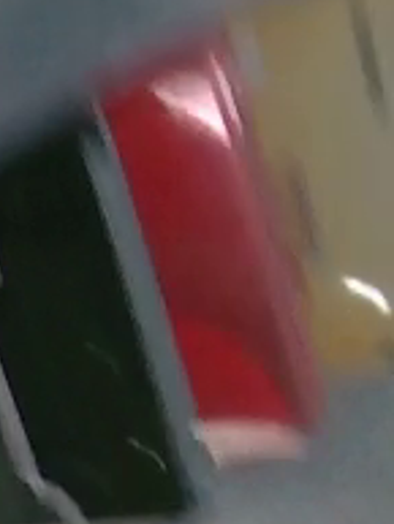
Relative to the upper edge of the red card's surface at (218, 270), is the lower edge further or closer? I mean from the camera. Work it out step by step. Normal (right, down, forward): x=0.52, y=0.11, z=-0.85
Result: further
